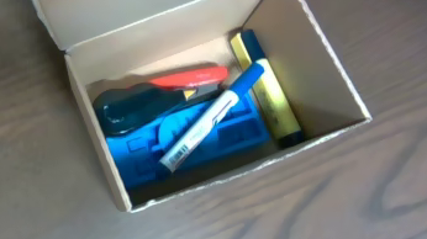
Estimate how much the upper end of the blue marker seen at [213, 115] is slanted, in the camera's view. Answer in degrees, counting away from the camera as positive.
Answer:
20
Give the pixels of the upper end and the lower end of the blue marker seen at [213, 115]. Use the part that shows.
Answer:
[264, 59] and [165, 167]
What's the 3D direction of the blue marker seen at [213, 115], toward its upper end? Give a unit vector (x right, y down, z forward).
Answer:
x=0.61, y=-0.71, z=0.33
